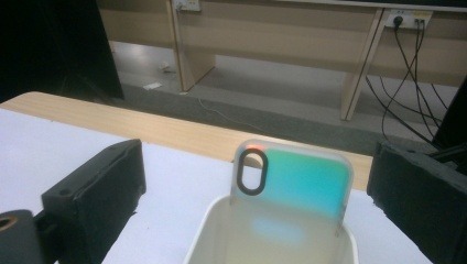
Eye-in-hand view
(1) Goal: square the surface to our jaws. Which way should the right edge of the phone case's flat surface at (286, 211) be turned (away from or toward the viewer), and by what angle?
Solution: Turn it 16 deg away from the viewer
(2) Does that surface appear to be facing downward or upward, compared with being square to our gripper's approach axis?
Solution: Down
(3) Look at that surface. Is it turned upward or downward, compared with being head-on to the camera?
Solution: Down
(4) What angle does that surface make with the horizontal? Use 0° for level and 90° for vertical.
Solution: 80 deg
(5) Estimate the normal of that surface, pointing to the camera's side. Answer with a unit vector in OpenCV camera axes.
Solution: (-0.27, 0.42, -0.86)
